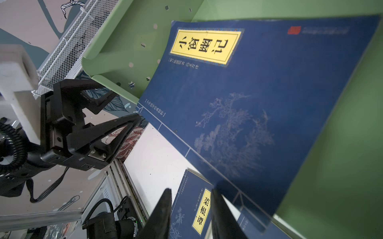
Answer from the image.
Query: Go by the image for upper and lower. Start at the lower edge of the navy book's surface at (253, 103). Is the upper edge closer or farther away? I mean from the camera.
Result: Farther away
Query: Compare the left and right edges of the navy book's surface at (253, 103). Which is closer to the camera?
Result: Right
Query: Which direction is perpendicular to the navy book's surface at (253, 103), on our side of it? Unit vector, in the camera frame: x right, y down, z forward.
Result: (-0.59, -0.27, -0.77)
